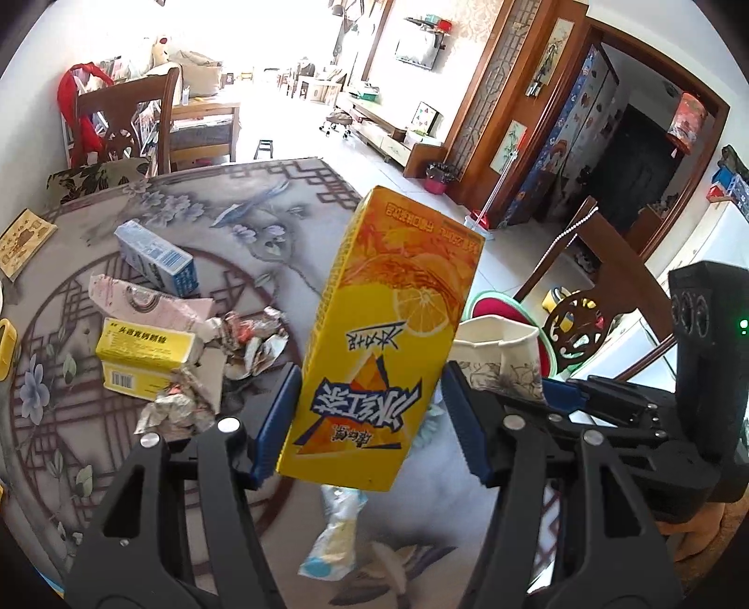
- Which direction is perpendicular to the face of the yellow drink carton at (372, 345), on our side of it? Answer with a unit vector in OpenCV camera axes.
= [0.21, 0.06, -0.98]
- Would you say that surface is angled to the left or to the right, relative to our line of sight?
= To the right
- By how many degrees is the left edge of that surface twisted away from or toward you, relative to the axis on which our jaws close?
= 11° toward me
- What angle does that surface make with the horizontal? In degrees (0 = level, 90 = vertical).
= 43°
